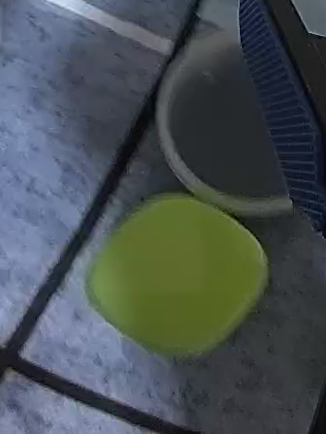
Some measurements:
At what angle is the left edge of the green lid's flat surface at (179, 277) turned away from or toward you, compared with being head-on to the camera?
2° toward
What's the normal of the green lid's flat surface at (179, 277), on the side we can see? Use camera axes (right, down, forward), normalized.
[0.01, -0.16, -0.99]
